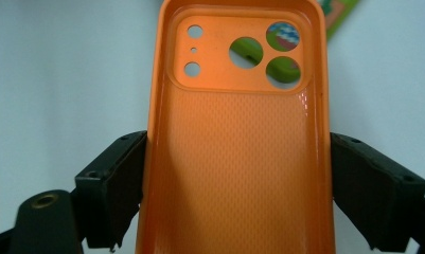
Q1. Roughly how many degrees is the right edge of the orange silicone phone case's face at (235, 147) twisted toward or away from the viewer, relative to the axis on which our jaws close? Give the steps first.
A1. Normal (right, down, forward): x=-0.01, y=-0.21, z=-0.98
Line between the fingertips: x=1.00, y=0.01, z=0.00
Result: 1 degree toward

